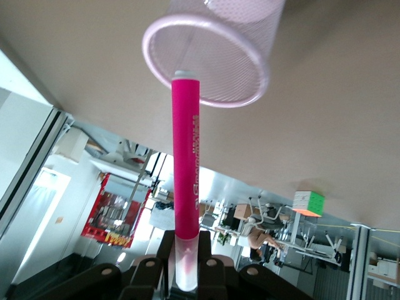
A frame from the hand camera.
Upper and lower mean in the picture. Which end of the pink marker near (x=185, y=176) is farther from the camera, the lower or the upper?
The lower end
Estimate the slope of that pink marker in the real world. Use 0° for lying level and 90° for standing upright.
57°
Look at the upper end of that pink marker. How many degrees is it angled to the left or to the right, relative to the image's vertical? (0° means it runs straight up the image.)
1° to the left
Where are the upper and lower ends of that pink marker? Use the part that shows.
(x=183, y=70) and (x=188, y=290)
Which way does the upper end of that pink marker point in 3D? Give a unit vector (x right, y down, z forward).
[-0.01, -0.98, -0.19]
